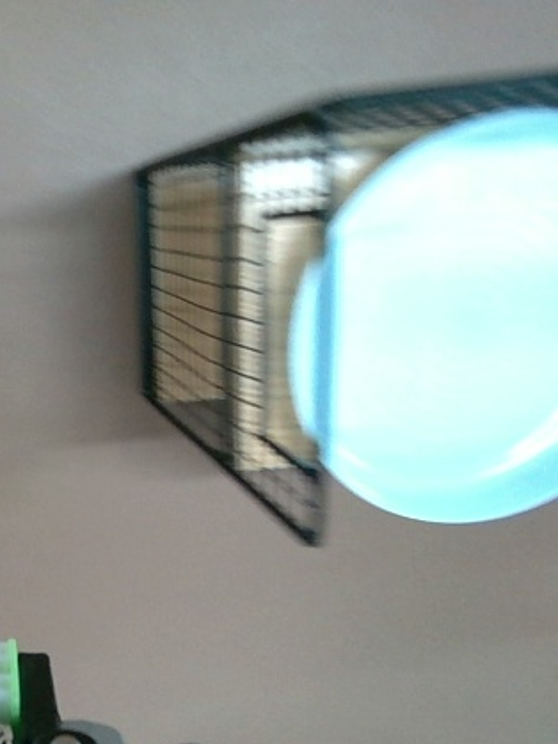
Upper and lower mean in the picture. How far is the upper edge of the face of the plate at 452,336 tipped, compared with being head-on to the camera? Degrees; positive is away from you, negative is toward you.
-17
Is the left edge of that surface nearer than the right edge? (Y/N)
Y
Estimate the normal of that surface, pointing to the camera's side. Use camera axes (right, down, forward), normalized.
[0.40, 0.27, -0.88]
